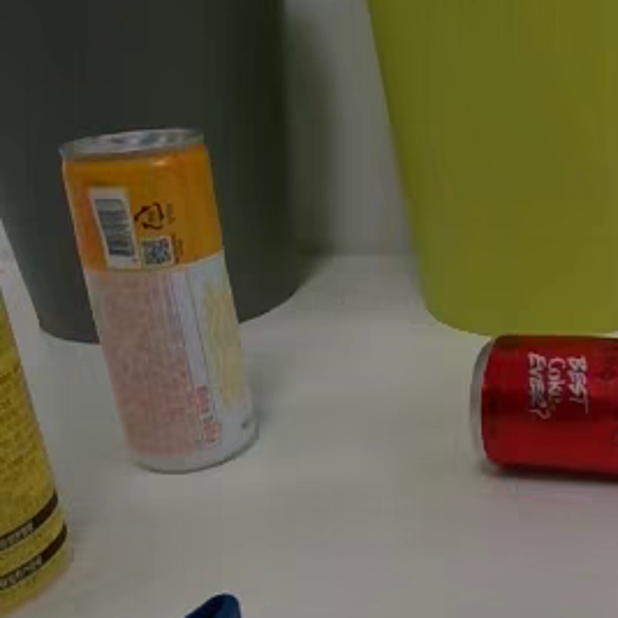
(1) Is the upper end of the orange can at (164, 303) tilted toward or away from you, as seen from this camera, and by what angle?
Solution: 19 degrees toward me
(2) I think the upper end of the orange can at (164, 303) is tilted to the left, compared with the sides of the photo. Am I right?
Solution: Yes
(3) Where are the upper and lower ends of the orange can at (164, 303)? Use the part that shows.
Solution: (130, 132) and (197, 468)
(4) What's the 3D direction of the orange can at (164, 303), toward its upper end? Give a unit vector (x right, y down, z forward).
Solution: [-0.12, -0.94, -0.33]
